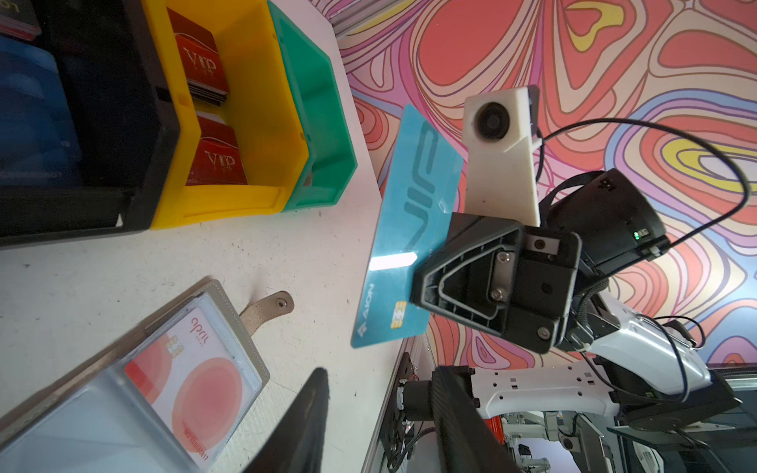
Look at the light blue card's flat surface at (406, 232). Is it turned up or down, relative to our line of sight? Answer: Down
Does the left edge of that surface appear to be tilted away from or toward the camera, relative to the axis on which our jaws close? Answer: Toward
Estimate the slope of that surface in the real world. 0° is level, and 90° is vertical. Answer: 32°
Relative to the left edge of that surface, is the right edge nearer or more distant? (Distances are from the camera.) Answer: More distant
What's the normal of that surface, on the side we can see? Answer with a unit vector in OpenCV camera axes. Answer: (0.71, 0.16, -0.69)
